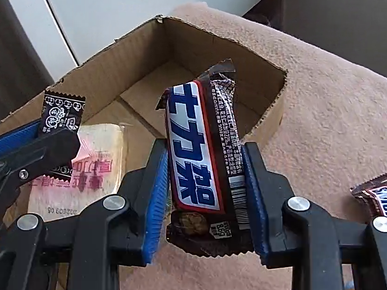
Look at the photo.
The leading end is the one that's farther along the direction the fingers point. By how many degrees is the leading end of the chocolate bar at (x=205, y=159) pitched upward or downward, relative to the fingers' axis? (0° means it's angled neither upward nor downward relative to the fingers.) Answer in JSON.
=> {"direction": "up", "degrees": 51}
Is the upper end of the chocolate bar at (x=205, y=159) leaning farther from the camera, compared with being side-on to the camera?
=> yes
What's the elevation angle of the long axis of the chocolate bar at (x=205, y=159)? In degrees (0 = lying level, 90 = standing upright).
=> 21 degrees
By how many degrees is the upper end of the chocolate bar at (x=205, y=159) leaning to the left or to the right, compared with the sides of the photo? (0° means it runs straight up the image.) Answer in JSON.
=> {"direction": "left", "degrees": 3}
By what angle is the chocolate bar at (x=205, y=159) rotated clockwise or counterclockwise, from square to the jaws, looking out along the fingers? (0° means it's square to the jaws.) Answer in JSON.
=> {"direction": "CCW", "degrees": 4}
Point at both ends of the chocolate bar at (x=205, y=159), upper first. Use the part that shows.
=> (x=200, y=61) and (x=211, y=256)
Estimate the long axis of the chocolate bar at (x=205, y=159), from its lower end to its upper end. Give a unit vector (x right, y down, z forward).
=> [-0.04, -0.98, 0.18]
